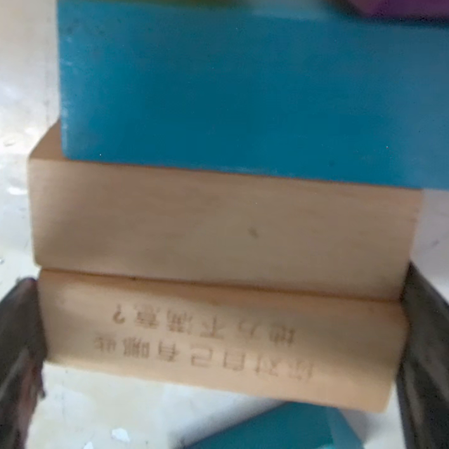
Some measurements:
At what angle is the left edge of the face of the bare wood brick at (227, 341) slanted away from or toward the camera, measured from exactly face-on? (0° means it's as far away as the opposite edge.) away by 3 deg
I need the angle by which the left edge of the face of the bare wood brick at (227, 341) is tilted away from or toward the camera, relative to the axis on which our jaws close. away by 3 deg
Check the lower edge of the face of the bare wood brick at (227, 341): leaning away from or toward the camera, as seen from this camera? away
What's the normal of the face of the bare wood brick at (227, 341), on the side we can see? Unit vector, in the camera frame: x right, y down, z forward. [-0.04, 0.58, -0.81]
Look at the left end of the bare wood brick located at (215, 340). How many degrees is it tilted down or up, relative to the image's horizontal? up by 8 deg
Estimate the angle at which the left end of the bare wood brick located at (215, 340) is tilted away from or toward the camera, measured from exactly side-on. toward by 2 deg
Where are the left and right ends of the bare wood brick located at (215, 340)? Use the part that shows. (29, 312) and (411, 369)
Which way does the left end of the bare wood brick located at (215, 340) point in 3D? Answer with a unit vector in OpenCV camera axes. [-0.99, -0.12, -0.03]
